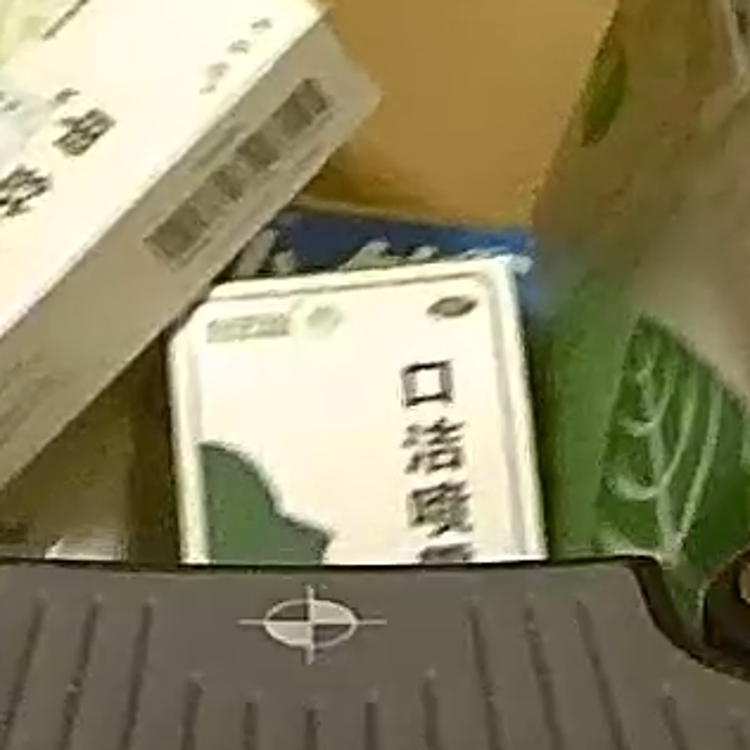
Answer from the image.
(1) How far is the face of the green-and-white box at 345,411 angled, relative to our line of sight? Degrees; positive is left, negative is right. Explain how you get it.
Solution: Normal (right, down, forward): (-0.06, -0.10, -0.99)
Result: 4
